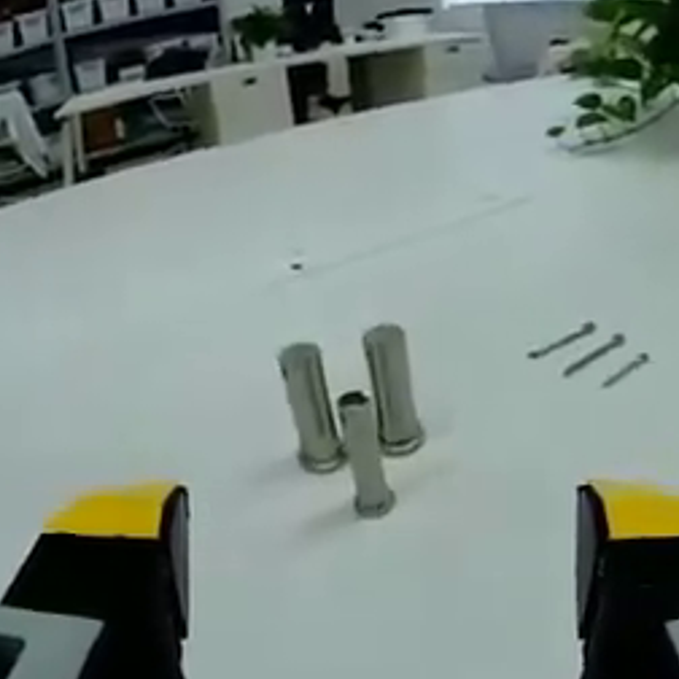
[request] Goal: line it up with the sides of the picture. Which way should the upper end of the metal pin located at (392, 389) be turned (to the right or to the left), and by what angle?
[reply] Turn it 10 degrees right.
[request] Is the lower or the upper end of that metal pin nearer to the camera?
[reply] Upper.
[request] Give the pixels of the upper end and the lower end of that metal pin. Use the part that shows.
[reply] (381, 324) and (404, 454)
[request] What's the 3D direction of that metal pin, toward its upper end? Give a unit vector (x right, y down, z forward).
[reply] x=-0.18, y=-0.85, z=-0.49
